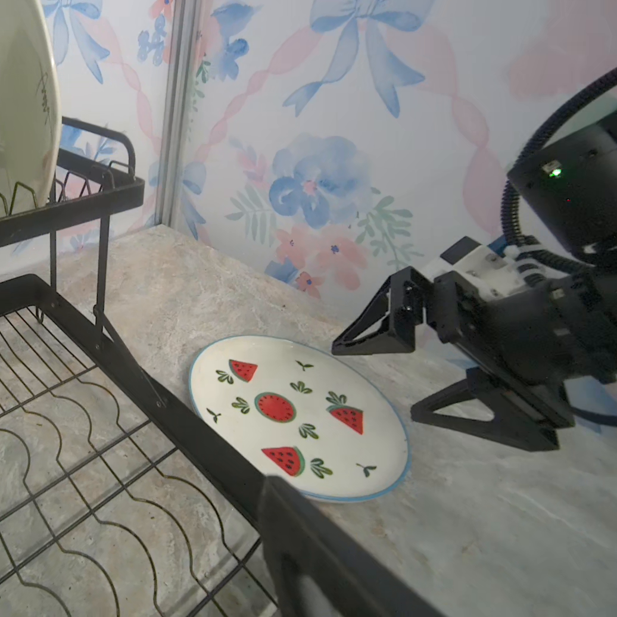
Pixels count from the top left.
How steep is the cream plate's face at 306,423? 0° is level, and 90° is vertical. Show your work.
Normal (right, down, forward): x=0.24, y=-0.83, z=-0.50
Up: x=0.29, y=-0.84, z=-0.45
Result: 4°
